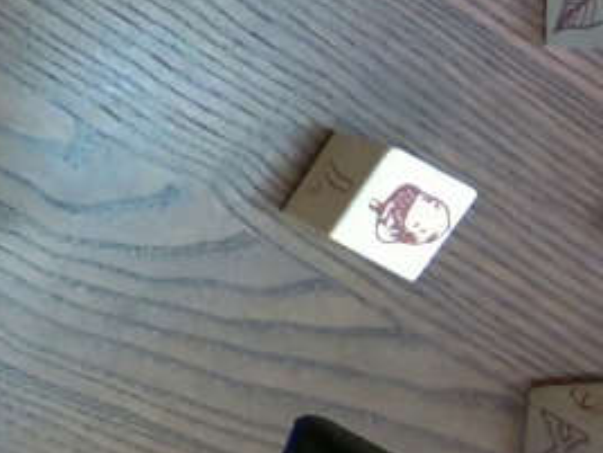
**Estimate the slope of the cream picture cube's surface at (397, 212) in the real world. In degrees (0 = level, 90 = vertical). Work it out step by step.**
Normal (right, down, forward): [0.42, 0.27, -0.87]
Up: [0.47, 0.27, -0.84]
Result: 3°.

